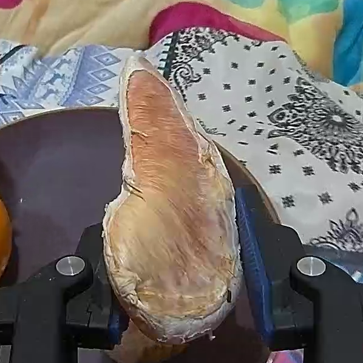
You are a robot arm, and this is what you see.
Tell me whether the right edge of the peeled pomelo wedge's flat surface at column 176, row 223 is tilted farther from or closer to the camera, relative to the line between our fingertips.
farther
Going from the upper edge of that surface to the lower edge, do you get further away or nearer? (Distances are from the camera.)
nearer
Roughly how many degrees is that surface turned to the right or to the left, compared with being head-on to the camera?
31° right
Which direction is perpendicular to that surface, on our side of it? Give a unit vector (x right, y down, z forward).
[0.47, -0.53, -0.71]
